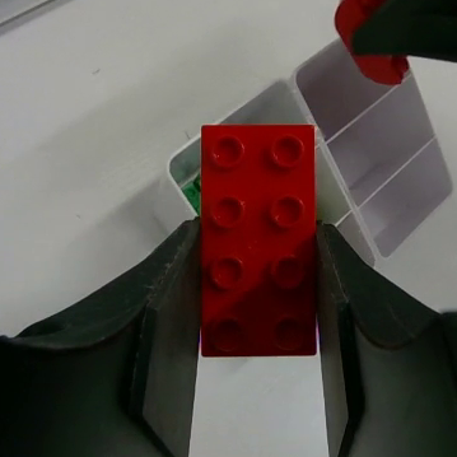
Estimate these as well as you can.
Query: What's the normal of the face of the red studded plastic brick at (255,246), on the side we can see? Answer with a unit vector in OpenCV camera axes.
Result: (-0.07, 0.01, -1.00)
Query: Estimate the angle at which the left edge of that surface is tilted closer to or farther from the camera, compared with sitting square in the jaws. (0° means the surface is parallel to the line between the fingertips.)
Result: 2° closer to the camera.
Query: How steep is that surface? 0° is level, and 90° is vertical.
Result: 19°.
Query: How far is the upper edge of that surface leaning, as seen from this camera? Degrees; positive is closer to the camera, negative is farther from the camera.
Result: 3
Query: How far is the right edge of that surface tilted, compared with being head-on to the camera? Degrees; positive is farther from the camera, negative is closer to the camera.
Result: -1
